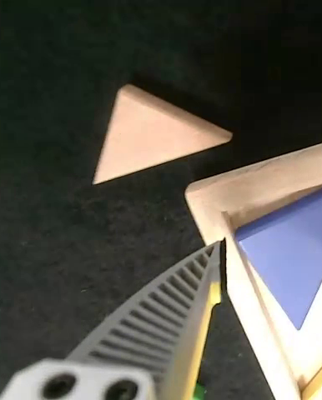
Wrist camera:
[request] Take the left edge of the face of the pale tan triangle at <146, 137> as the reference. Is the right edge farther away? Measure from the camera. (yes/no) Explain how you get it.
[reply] Normal (right, down, forward): (-0.24, 0.47, -0.85)
Result: no
